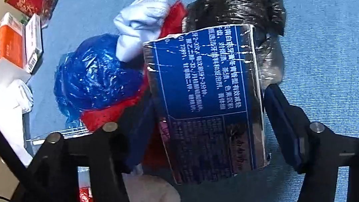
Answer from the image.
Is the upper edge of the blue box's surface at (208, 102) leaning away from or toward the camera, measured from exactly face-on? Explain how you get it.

Normal (right, down, forward): x=-0.13, y=0.30, z=-0.95
Result: toward

